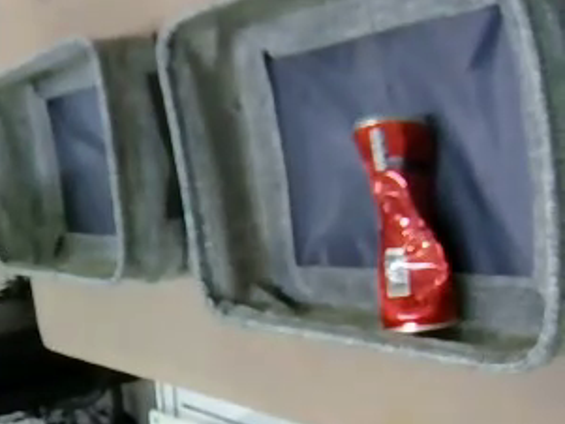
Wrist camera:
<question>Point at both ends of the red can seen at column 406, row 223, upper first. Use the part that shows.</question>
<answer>column 386, row 116 and column 420, row 331</answer>
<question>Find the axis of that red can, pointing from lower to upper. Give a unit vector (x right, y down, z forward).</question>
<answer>(-0.16, -0.99, 0.02)</answer>
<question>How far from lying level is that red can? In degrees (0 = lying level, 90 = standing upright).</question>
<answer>3°.</answer>
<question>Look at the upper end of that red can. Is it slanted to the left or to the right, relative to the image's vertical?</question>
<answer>Left.</answer>
